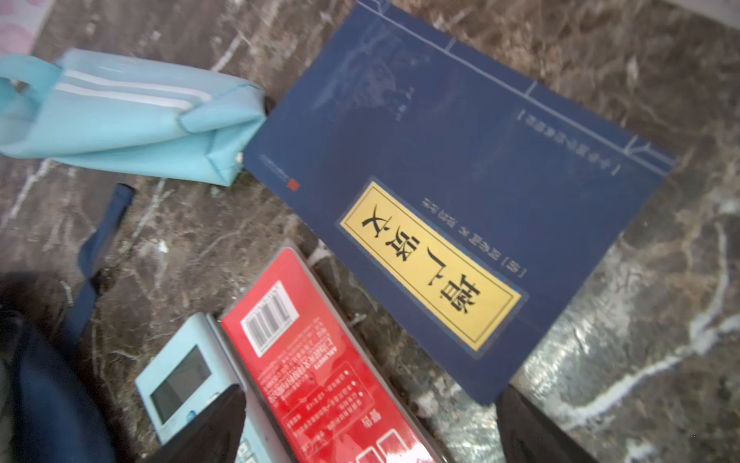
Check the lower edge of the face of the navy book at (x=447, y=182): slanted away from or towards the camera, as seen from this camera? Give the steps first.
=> Normal (right, down, forward): x=-0.25, y=-0.15, z=-0.96
Result: Towards
